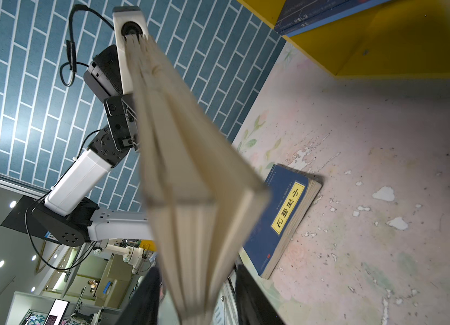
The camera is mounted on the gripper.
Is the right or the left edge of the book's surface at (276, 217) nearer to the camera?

the right edge

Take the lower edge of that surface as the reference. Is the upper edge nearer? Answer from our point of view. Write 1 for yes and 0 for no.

0

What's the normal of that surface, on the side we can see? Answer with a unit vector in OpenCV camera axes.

[-0.86, -0.40, -0.32]

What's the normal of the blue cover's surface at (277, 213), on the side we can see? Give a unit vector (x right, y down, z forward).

[-0.86, -0.40, -0.33]

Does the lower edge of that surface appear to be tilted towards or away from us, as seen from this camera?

towards us

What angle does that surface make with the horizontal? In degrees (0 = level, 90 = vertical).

5°

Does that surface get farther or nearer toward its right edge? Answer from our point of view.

nearer

